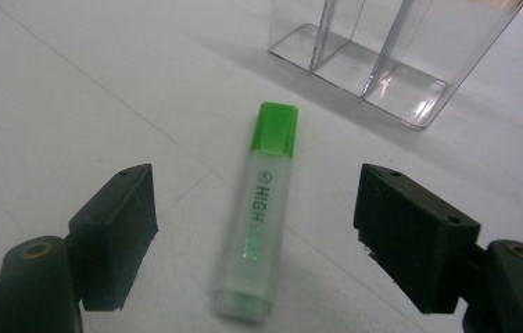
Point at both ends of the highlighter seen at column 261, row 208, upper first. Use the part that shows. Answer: column 283, row 103 and column 236, row 320
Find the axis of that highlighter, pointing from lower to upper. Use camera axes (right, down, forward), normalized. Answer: x=0.19, y=-0.79, z=0.58
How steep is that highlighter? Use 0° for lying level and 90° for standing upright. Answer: 1 degree
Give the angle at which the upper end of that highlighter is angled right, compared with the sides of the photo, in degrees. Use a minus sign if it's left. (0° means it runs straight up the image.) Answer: 12
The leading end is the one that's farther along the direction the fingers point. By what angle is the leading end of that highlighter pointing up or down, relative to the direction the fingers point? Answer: 37 degrees up
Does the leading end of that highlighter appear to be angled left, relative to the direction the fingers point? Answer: Nope
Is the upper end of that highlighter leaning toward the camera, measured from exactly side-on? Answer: Nope
